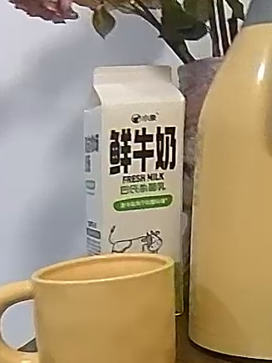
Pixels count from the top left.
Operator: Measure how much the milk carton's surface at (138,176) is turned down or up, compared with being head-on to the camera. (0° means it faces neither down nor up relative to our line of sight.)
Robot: 0°
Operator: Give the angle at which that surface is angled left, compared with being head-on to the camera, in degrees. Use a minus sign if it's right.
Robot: -14
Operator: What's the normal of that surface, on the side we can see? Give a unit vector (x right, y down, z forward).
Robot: [0.23, 0.00, -0.97]
